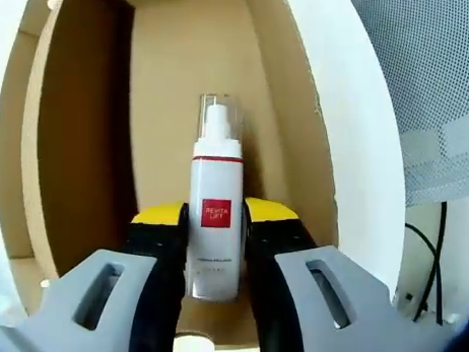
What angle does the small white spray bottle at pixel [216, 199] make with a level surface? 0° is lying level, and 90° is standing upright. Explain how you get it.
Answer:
Ends: upper [220, 95]; lower [212, 300]
Axis, lower to upper (right, down, forward): x=0.01, y=-0.97, z=0.24
Up: x=0.03, y=0.07, z=-1.00
Result: 18°.
